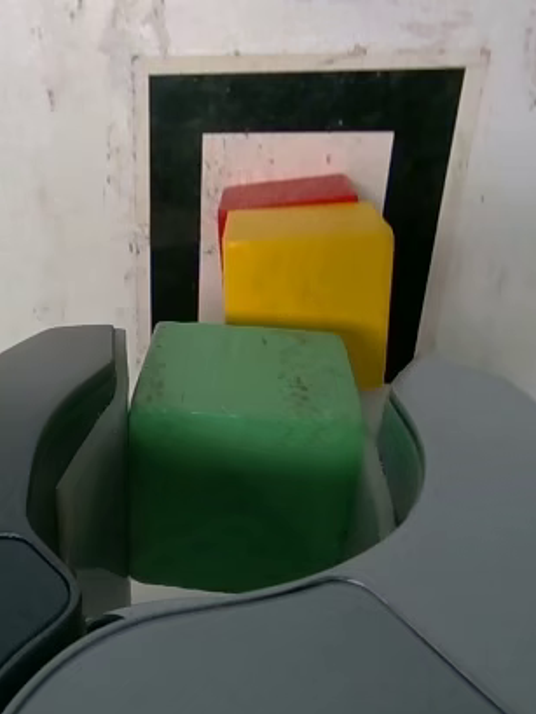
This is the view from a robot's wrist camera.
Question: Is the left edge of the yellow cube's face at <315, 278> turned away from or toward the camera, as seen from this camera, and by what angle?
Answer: toward the camera by 5 degrees

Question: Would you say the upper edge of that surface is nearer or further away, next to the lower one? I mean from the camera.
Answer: nearer

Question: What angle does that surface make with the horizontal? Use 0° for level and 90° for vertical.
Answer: 5 degrees

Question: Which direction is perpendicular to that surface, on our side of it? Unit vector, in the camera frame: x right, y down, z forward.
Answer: [0.02, 0.28, -0.96]

